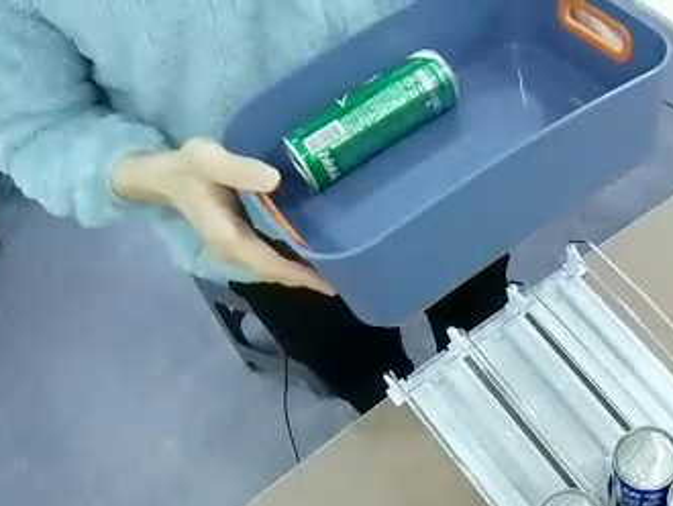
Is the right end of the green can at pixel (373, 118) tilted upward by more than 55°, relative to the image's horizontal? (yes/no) no
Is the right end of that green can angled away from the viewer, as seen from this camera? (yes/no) yes
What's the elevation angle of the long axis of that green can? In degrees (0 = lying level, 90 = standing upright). 0°
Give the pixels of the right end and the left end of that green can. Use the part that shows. (452, 71) and (296, 169)
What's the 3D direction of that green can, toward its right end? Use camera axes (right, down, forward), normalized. [0.81, -0.58, 0.09]
